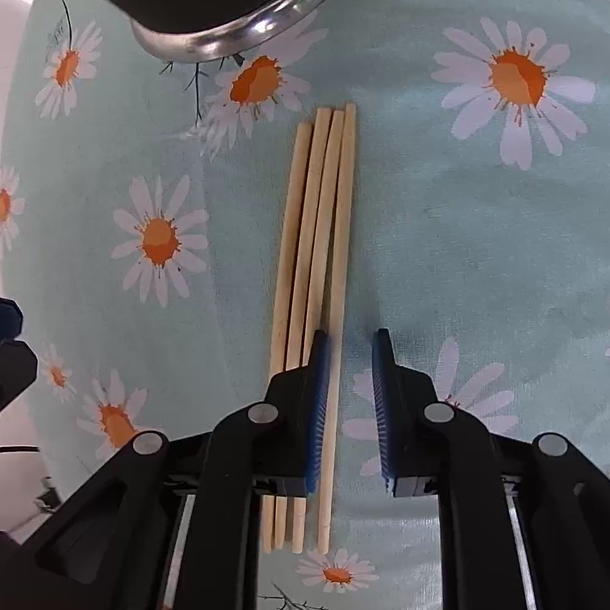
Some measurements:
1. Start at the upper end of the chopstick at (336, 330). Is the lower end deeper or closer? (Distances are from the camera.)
deeper
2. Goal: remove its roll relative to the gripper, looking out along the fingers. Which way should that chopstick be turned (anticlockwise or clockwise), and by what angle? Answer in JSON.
{"turn": "anticlockwise", "degrees": 4}
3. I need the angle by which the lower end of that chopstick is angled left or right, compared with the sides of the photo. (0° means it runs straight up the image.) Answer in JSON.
{"direction": "left", "degrees": 3}
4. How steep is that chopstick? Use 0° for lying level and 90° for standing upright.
1°
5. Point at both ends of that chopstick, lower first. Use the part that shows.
(323, 553) and (350, 102)
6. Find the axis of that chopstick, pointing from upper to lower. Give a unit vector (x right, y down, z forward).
[-0.05, 0.98, 0.20]
